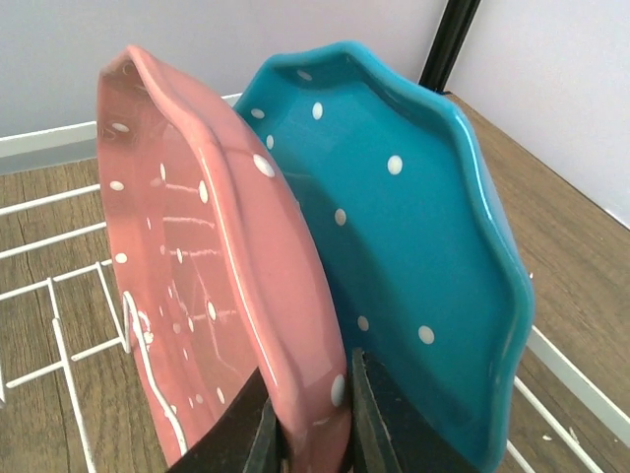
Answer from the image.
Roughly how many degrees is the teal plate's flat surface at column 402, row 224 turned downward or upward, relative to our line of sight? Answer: 9° down
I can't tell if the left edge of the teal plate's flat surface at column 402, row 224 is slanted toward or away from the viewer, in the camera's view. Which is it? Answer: Away
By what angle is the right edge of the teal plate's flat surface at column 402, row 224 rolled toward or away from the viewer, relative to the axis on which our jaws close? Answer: 54° toward
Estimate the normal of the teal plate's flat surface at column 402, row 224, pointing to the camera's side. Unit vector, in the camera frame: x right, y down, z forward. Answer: [-0.81, 0.14, -0.57]
